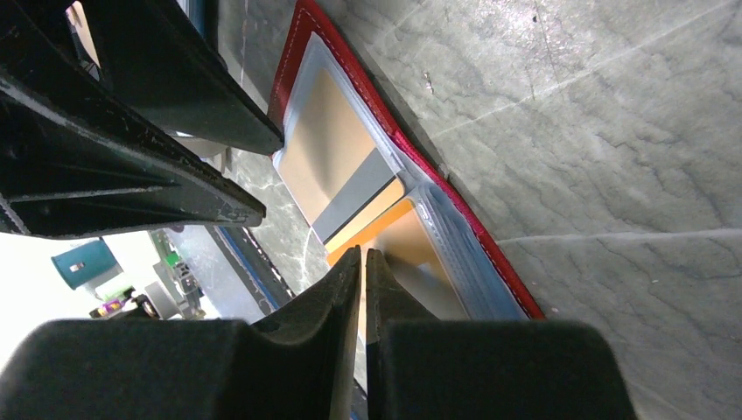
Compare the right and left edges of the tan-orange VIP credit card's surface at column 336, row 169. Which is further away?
left

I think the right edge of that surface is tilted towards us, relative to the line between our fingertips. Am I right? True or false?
true

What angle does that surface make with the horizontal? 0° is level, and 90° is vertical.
4 deg

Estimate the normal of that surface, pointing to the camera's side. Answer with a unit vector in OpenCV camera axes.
(-0.75, 0.39, -0.54)

